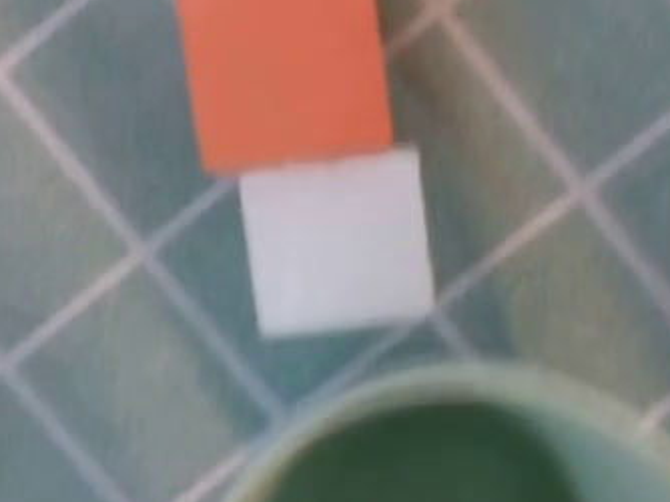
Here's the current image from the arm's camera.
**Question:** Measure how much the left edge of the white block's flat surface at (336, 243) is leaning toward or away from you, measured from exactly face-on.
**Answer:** toward by 5 degrees

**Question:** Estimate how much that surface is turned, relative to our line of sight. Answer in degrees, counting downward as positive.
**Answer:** 2

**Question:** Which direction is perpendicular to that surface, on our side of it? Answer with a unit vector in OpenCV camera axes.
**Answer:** [0.08, 0.05, -1.00]

